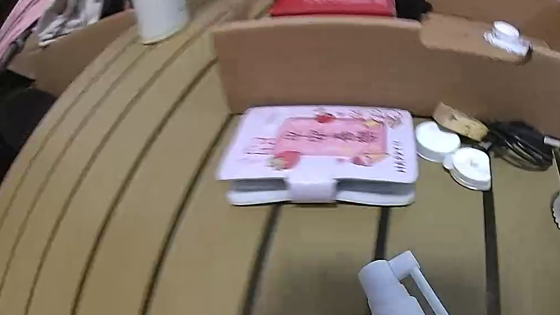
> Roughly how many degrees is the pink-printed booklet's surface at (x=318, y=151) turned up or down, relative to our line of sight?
51° up
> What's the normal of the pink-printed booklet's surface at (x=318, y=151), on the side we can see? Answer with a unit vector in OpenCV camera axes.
(-0.13, -0.76, -0.63)
